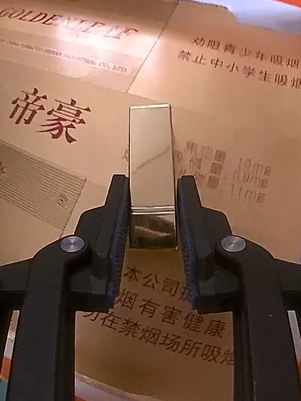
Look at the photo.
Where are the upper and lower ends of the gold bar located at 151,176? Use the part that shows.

149,104 and 153,248

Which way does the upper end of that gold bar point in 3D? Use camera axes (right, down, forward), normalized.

x=-0.02, y=-0.98, z=0.20

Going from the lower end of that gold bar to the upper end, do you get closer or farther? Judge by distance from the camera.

farther

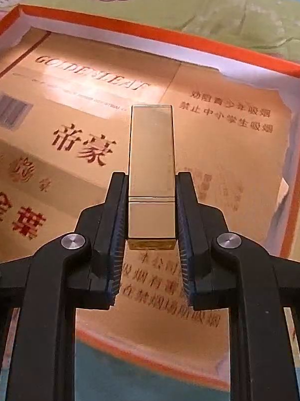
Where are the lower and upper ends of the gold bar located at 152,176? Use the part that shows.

152,248 and 152,104

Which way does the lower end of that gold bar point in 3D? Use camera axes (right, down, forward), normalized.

x=0.00, y=0.95, z=-0.30

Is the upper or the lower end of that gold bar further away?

the upper end

